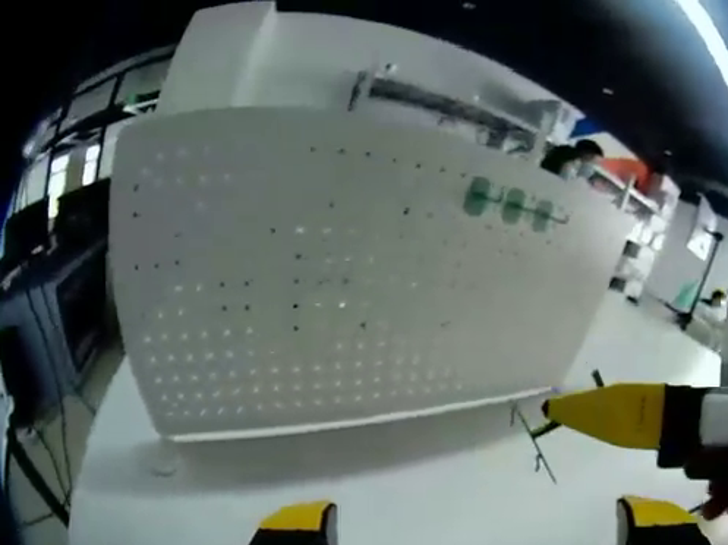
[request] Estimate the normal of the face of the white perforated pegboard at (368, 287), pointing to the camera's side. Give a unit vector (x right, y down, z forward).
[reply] [0.22, 0.33, -0.92]
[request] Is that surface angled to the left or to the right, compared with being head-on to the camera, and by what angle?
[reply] 15 deg right.
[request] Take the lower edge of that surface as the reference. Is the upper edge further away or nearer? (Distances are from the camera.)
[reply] Nearer.
